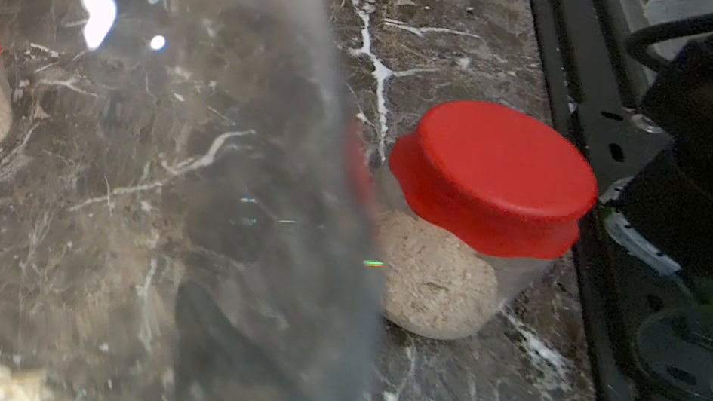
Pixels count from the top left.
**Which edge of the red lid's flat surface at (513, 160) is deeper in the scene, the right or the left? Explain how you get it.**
Normal (right, down, forward): [0.30, -0.55, -0.78]
Result: the right edge

